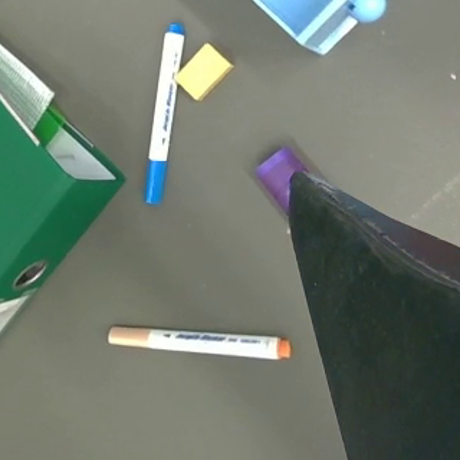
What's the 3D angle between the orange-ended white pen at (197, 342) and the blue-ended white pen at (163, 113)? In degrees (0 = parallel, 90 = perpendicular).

77°

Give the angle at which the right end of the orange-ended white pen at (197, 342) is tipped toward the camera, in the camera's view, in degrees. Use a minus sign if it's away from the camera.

18

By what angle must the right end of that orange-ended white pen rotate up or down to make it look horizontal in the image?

turn it up by 4°

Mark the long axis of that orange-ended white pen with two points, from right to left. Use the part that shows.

(290, 349) and (108, 335)

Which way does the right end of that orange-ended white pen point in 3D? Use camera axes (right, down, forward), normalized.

[0.97, -0.02, -0.25]

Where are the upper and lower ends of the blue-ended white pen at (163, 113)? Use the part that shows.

(176, 23) and (151, 204)

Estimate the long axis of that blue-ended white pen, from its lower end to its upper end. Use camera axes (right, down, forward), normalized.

[0.15, -0.97, -0.18]

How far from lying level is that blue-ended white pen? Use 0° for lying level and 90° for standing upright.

1°

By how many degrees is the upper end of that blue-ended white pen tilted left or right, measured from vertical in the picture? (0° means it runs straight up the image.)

right by 8°

